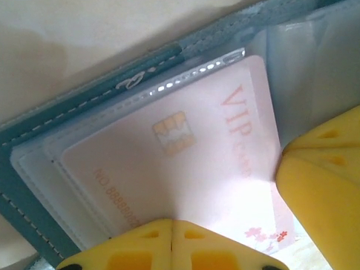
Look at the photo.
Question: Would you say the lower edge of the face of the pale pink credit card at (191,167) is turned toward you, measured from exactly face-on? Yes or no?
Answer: no

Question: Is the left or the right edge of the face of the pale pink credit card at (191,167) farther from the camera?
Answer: right

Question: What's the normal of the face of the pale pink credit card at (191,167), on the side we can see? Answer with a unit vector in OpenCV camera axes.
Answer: (0.35, 0.45, -0.82)

